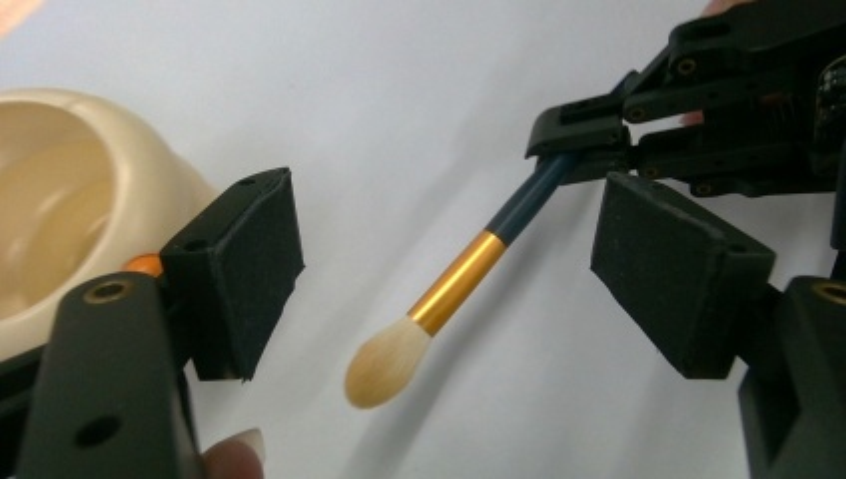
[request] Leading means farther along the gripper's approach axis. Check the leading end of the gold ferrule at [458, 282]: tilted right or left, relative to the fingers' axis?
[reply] Right.
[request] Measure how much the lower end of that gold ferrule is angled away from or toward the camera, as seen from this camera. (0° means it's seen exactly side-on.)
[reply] 18° toward.
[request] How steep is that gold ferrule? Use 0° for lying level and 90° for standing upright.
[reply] 4°.
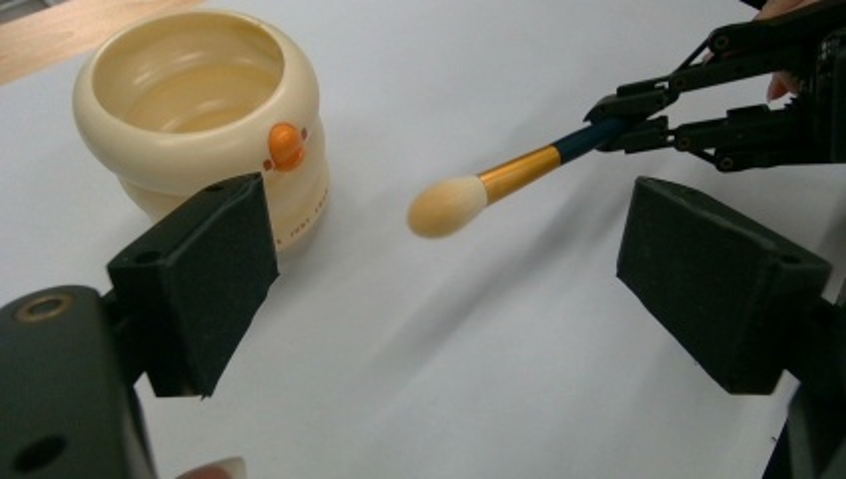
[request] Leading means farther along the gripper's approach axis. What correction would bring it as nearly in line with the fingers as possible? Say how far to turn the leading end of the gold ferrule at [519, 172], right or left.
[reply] Turn it 59° left.
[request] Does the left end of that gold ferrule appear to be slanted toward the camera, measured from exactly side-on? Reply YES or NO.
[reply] YES
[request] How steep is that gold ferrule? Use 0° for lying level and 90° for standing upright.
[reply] 2°.
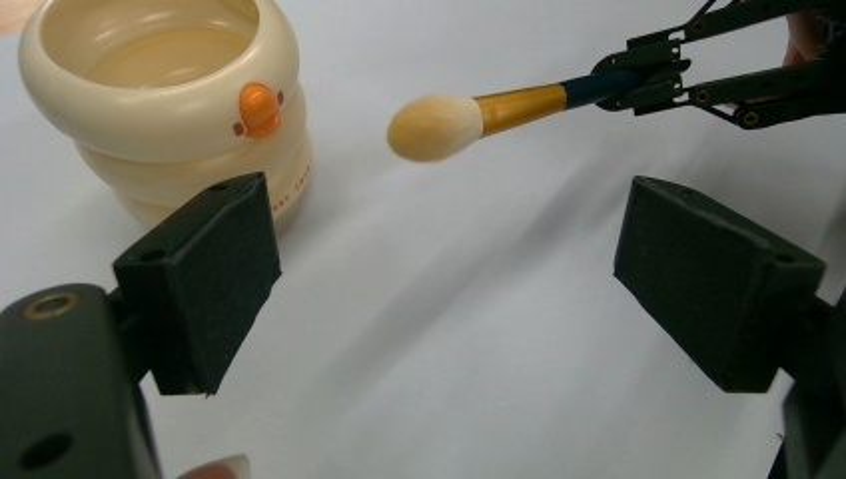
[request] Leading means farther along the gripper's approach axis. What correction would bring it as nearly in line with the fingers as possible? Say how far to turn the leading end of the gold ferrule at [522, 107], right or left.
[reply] Turn it 57° left.
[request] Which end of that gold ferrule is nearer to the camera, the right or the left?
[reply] Left.
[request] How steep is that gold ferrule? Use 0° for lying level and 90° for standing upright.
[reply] 7°.
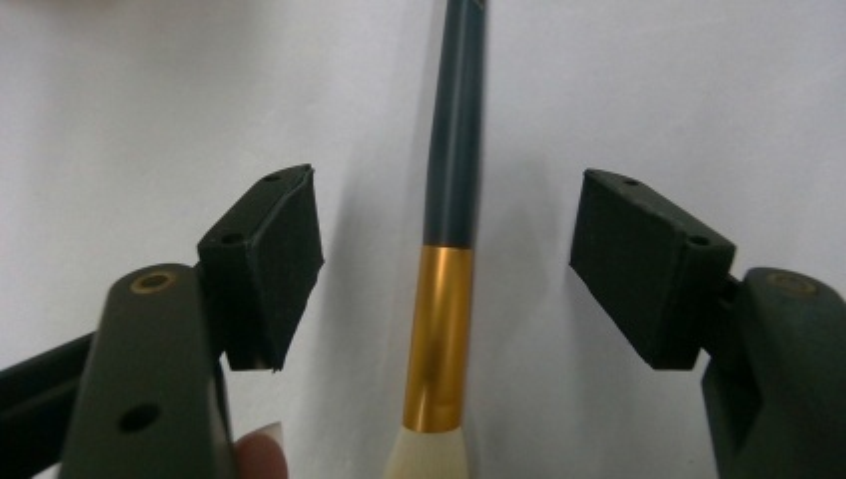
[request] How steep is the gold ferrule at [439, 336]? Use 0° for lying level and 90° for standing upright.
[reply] 1°.
